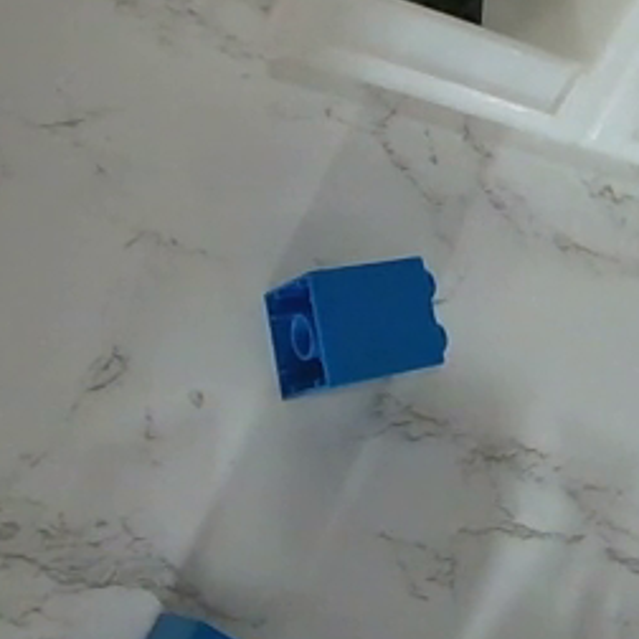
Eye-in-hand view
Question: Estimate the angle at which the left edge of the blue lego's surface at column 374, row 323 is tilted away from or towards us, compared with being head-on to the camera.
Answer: towards us by 29 deg

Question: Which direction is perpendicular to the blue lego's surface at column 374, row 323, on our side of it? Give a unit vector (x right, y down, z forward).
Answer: (0.43, -0.15, -0.89)

